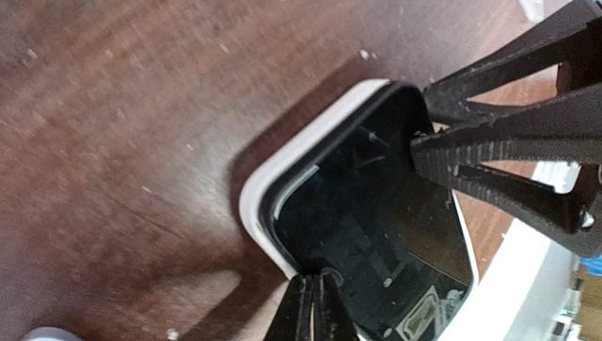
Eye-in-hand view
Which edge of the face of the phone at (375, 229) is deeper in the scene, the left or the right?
The right edge
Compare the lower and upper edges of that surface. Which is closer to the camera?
The upper edge
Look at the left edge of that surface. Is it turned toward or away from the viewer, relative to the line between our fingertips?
Toward the viewer
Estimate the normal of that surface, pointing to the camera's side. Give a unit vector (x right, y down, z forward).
[0.47, 0.19, -0.86]
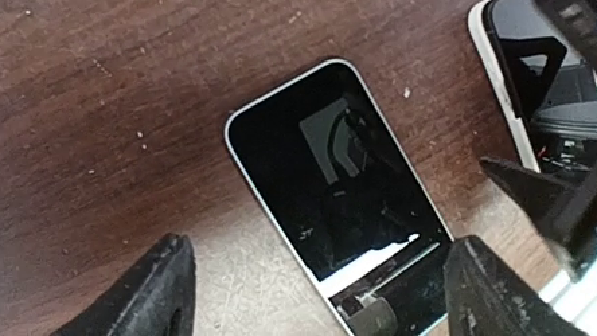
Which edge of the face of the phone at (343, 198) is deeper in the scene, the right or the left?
The right edge
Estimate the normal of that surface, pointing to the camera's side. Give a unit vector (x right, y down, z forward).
[0.23, 0.05, -0.97]
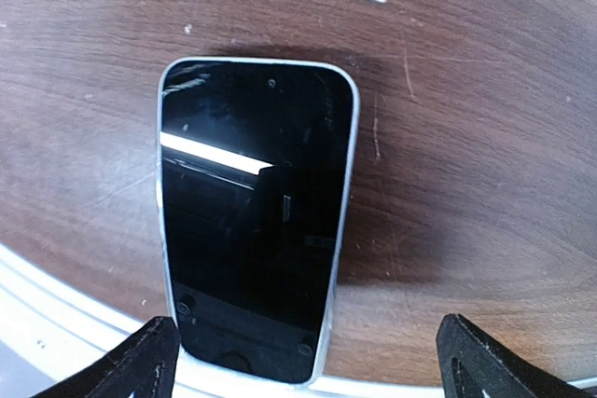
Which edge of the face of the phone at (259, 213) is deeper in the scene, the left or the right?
The left edge
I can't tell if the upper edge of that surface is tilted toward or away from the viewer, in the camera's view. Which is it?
Toward the viewer
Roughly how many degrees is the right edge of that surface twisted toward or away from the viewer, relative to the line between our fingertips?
6 deg toward the viewer
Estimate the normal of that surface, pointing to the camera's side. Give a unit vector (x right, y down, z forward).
[-0.13, 0.32, -0.94]
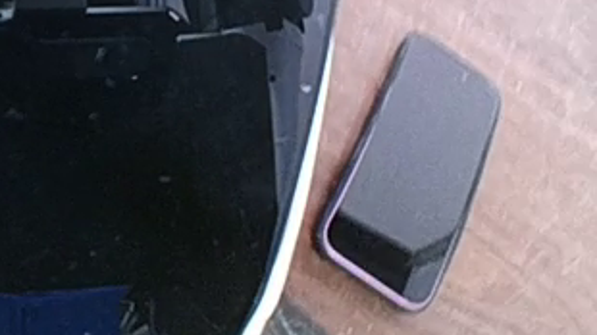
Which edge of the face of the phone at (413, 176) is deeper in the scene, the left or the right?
The right edge
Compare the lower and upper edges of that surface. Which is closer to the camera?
The lower edge
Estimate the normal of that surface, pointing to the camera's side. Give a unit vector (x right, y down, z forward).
[0.41, -0.32, -0.85]
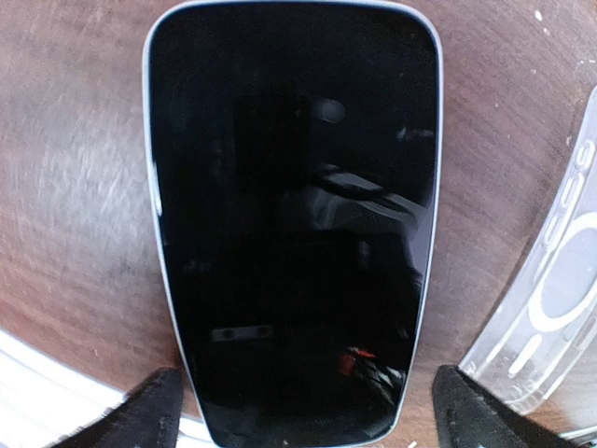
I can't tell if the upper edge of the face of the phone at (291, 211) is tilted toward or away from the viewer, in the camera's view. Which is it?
Toward the viewer
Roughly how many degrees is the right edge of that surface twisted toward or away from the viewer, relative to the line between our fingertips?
6 deg away from the viewer
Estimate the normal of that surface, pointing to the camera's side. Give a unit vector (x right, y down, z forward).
[0.08, 0.31, -0.95]
